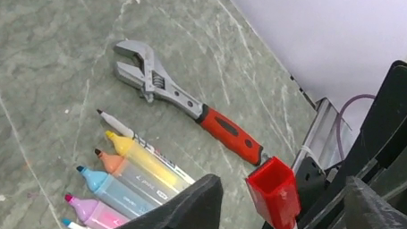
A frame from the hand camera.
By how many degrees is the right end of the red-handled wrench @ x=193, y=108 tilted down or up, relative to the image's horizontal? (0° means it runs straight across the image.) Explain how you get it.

Ends: right x=266, y=160; left x=111, y=50
Result: Down by 36 degrees.

